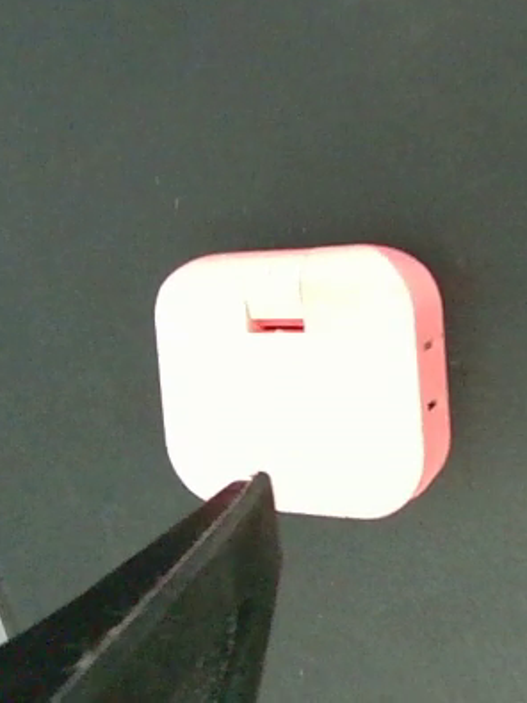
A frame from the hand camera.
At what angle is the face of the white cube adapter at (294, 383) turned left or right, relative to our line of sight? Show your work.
Normal (right, down, forward): (-0.56, 0.14, -0.82)
Result: Left by 32 degrees.
